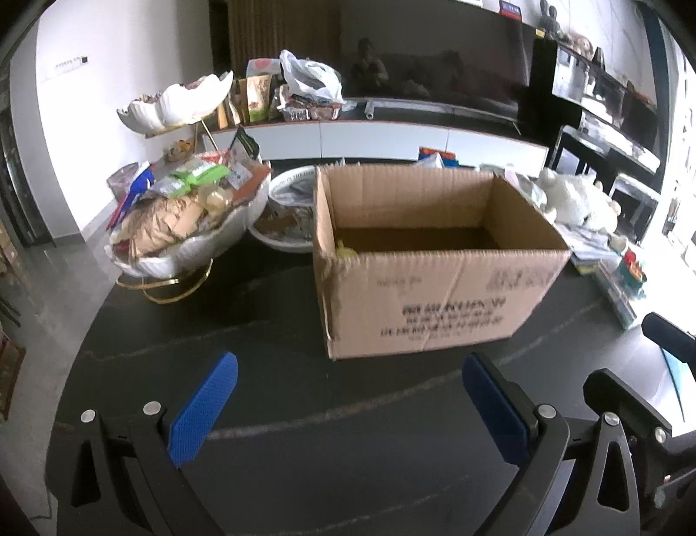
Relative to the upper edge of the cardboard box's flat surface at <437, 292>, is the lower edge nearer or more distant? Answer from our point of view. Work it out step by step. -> Normal (right, down, forward): x=0.07, y=0.72, z=-0.69
Result: More distant
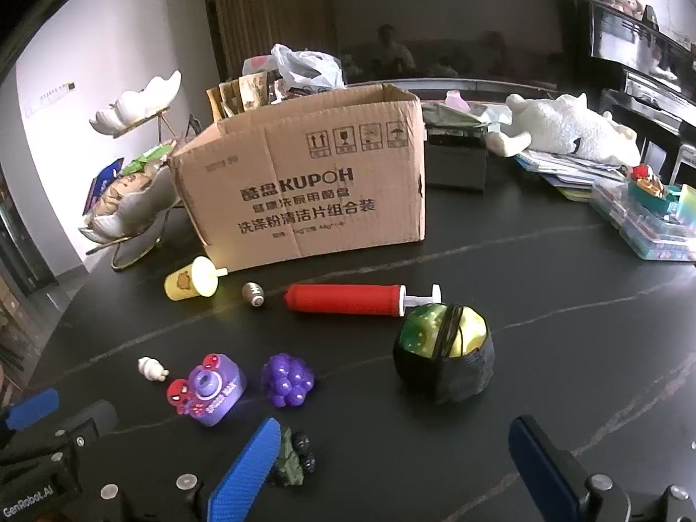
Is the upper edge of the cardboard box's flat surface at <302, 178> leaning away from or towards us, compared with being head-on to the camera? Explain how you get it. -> Normal (right, down, forward): x=0.00, y=0.65, z=-0.76
Result: Towards us
